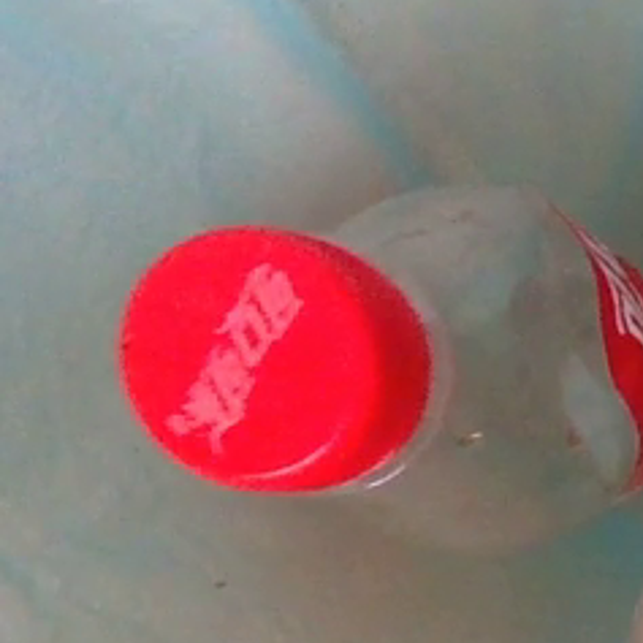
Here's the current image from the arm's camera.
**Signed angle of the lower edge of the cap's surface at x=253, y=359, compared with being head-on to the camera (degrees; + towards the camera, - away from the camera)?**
6

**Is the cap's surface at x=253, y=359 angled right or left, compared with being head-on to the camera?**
Left

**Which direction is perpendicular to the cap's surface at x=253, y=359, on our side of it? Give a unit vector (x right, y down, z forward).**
x=-0.39, y=-0.14, z=-0.91

